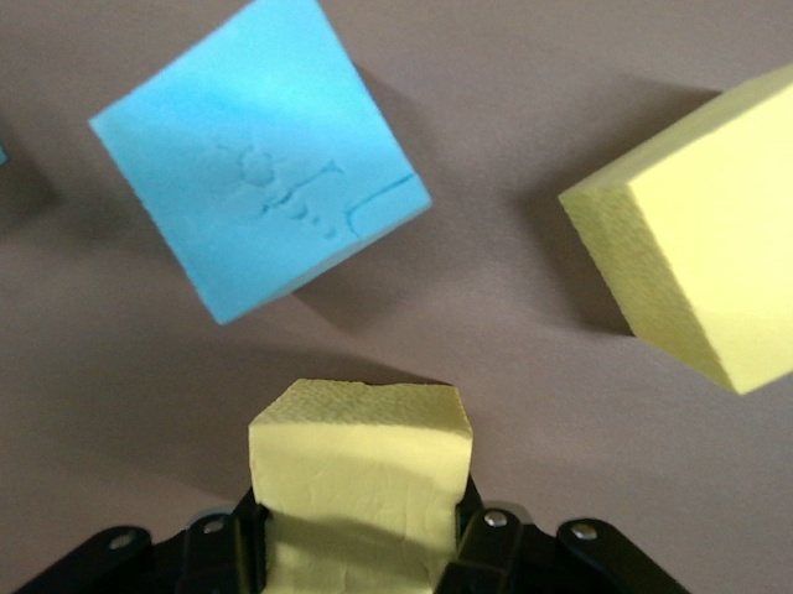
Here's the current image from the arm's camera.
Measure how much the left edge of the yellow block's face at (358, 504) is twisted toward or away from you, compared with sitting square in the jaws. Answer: 2° away from me
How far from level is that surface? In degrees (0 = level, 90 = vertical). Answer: 8°
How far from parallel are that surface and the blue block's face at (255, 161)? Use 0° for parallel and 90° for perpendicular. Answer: 8°
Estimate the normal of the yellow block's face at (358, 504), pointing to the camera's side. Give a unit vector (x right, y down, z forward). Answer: [-0.03, 0.04, -1.00]
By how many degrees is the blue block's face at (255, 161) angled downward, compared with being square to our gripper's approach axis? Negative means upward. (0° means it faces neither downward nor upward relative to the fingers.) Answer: 3
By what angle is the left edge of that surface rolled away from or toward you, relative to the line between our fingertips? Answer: 5° away from me
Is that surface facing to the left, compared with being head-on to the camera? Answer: Yep
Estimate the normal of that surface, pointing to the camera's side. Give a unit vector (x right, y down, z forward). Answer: [-0.08, 0.16, -0.98]
